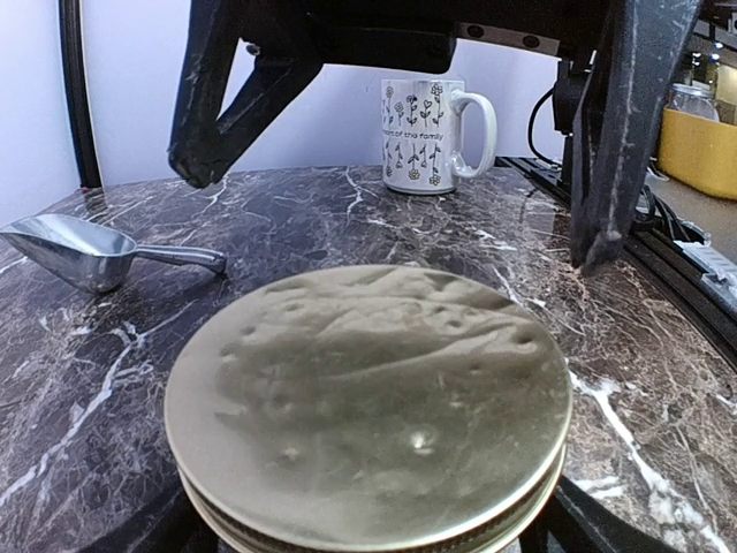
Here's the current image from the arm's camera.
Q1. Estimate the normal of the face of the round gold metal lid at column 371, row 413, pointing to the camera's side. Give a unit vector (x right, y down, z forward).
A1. x=-0.03, y=-0.84, z=-0.55

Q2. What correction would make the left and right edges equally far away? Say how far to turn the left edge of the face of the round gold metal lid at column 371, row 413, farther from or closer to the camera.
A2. Turn it closer to the camera by 2 degrees.

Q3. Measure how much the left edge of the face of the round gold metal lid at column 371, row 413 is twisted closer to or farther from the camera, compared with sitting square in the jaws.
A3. Farther from the camera by 1 degree.

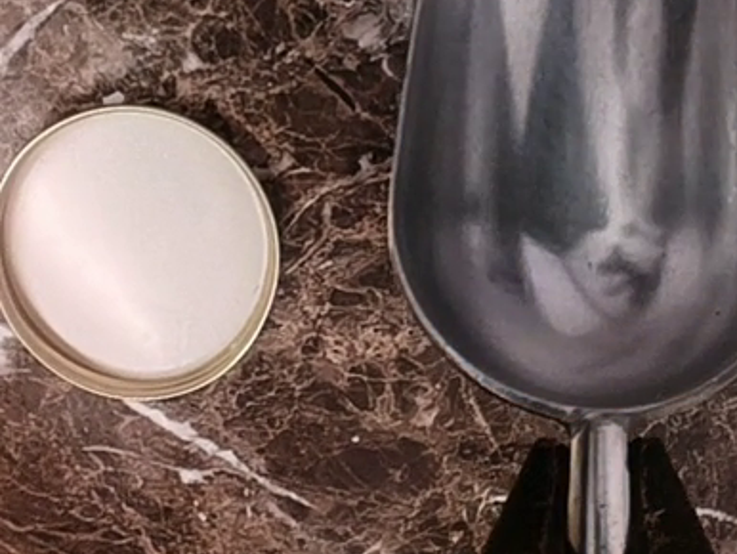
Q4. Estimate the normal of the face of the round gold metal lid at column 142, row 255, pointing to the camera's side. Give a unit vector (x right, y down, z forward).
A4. x=0.27, y=0.38, z=-0.89

